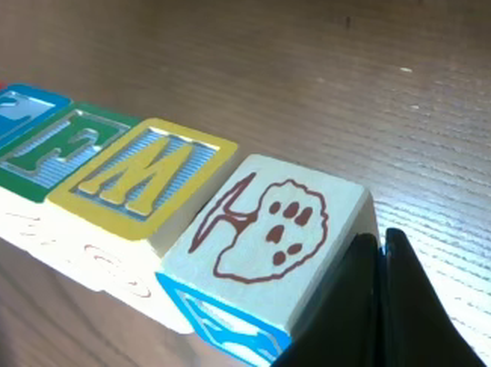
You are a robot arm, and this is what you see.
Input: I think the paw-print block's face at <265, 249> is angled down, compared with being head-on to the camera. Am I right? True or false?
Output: false
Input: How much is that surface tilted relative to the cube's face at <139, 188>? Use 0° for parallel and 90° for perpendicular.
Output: 5 deg
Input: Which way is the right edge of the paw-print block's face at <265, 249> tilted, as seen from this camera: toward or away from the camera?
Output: toward
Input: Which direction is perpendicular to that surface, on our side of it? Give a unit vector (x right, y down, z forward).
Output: [-0.28, -0.63, -0.72]
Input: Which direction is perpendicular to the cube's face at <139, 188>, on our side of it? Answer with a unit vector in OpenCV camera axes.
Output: [-0.28, -0.70, -0.66]
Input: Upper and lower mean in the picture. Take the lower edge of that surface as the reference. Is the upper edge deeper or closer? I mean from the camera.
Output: deeper
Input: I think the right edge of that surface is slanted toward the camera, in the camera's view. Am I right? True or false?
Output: true
